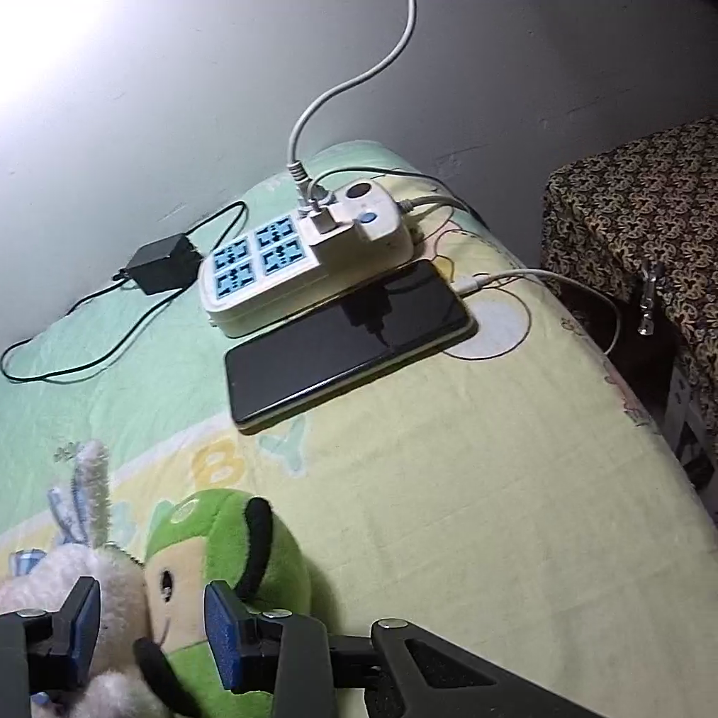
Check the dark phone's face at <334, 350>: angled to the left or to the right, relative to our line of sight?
left
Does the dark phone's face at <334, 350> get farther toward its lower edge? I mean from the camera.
no
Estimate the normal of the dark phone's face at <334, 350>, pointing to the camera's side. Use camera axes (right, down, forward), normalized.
[-0.31, -0.66, -0.68]
